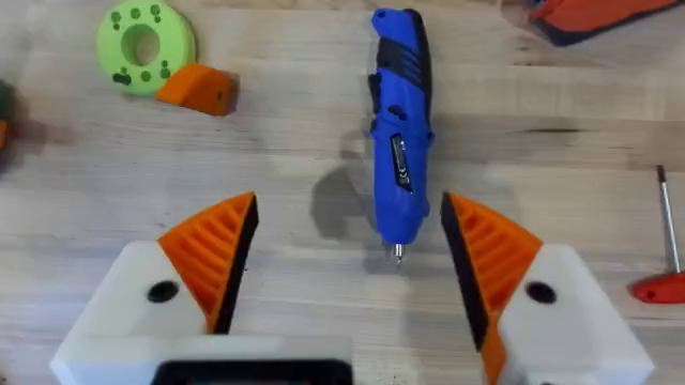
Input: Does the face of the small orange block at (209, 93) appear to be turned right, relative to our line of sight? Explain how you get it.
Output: Normal (right, down, forward): (0.96, 0.25, -0.09)
Result: Yes.
